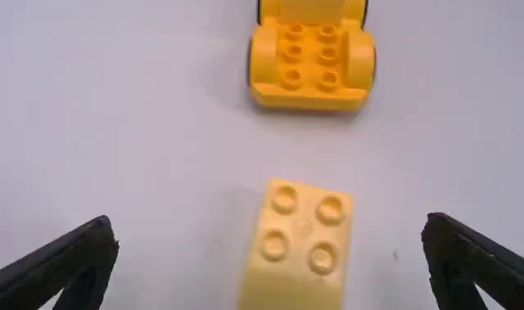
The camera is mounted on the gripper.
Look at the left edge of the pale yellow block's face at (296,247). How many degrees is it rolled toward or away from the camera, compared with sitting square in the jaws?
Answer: 2 degrees away from the camera.
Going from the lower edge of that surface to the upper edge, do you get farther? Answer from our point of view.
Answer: Yep.
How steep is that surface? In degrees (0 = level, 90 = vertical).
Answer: 2 degrees.
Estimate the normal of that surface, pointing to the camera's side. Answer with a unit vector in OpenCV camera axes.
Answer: (-0.06, -0.43, -0.90)
